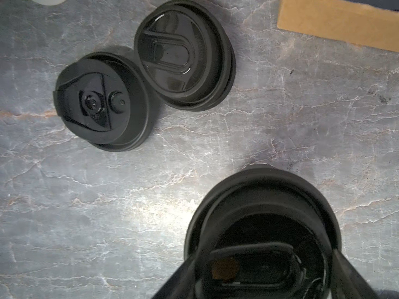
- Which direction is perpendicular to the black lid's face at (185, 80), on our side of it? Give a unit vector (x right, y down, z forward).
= x=-0.45, y=0.13, z=-0.88
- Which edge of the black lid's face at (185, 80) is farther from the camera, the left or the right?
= the left edge
